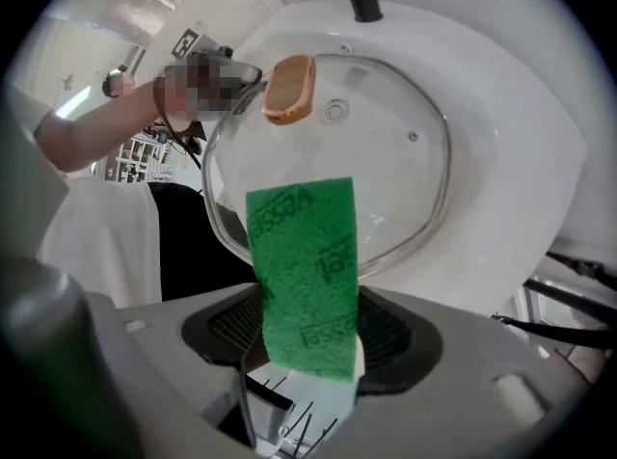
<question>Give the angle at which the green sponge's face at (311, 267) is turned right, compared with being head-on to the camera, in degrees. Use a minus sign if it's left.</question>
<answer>-5</answer>
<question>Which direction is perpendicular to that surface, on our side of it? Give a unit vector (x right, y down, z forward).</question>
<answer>(-0.11, 0.07, -0.99)</answer>
